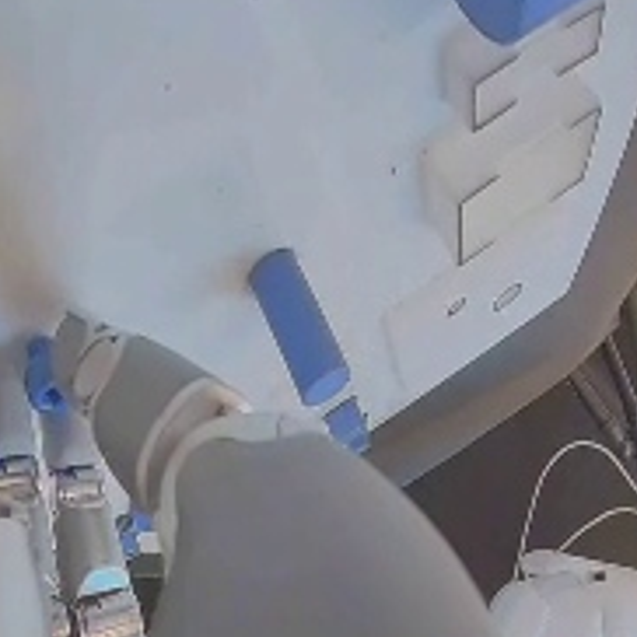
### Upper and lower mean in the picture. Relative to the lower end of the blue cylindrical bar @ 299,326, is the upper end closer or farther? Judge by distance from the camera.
farther

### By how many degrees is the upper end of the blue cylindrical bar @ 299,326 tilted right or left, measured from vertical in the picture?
left by 24°

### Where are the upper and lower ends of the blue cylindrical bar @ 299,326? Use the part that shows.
266,256 and 330,397

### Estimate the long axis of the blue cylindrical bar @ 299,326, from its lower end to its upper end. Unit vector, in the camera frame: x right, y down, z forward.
x=-0.43, y=-0.73, z=0.54

